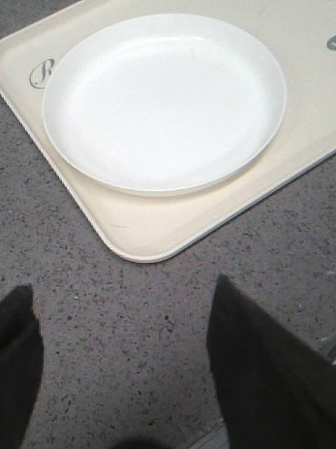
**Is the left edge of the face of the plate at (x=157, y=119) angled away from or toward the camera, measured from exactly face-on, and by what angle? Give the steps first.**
Normal (right, down, forward): [-0.05, -0.49, -0.87]
Result: 6 degrees away.

